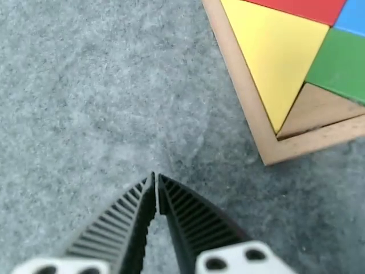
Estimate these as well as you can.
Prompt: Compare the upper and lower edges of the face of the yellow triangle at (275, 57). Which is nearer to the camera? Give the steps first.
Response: Normal (right, down, forward): [-0.21, -0.25, -0.94]
Result: Lower

